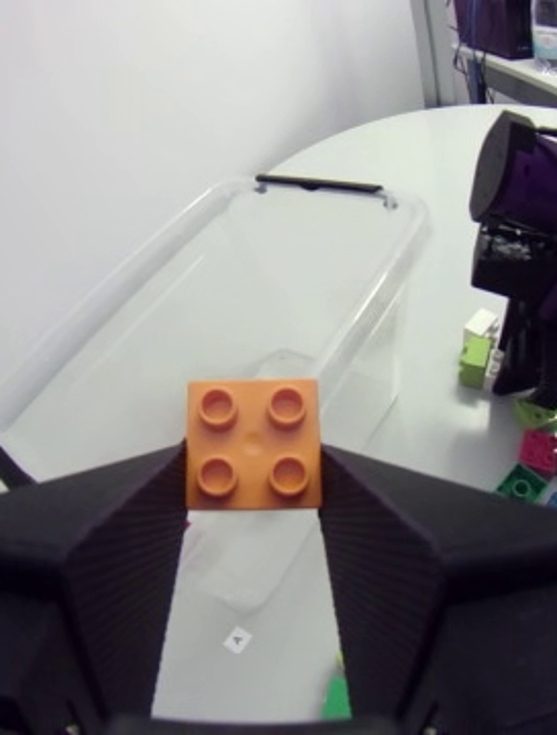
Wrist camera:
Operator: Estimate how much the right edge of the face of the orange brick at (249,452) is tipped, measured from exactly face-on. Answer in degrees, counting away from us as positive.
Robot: 0
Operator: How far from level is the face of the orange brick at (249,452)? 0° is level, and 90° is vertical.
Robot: 31 degrees
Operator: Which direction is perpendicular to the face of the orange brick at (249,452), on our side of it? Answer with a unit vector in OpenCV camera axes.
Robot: [0.06, -0.26, -0.96]
